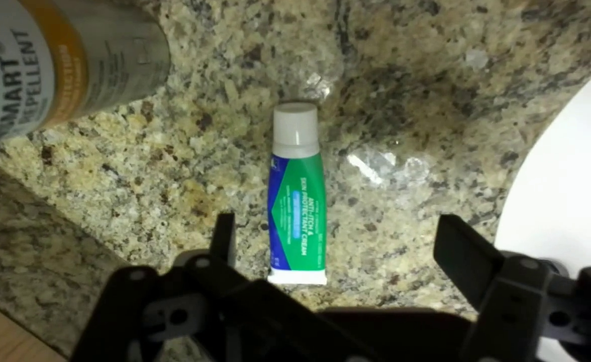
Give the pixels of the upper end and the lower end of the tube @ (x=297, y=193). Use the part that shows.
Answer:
(x=296, y=102) and (x=298, y=284)
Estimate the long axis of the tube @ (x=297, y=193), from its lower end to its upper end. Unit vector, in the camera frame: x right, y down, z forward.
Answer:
[-0.01, -0.91, -0.42]
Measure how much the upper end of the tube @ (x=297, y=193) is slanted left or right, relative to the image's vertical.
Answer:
0 degrees
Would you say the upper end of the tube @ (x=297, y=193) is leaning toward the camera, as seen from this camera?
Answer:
Yes
